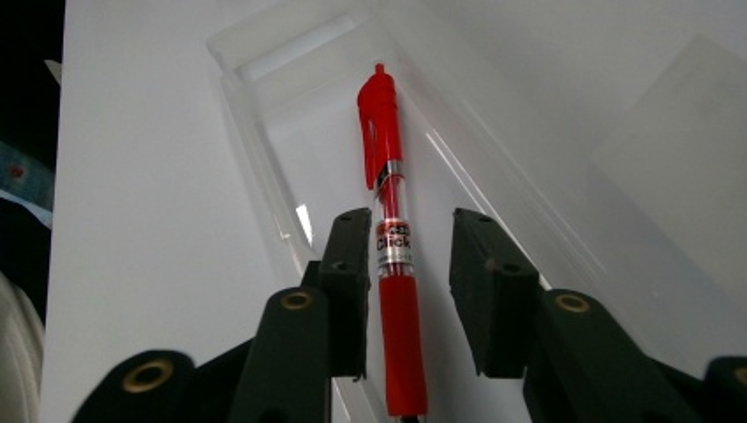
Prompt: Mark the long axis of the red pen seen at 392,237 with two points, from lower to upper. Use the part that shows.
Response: 410,420 and 375,64

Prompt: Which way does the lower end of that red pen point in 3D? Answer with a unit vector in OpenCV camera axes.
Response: x=0.07, y=0.89, z=-0.46

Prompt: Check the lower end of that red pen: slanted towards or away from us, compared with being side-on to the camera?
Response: towards

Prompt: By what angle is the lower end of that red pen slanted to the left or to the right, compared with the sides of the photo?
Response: 6 degrees right

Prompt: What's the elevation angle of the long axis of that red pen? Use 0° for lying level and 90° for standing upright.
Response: 1 degree

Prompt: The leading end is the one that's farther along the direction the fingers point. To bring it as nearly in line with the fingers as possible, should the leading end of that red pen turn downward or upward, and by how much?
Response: turn it 45 degrees down

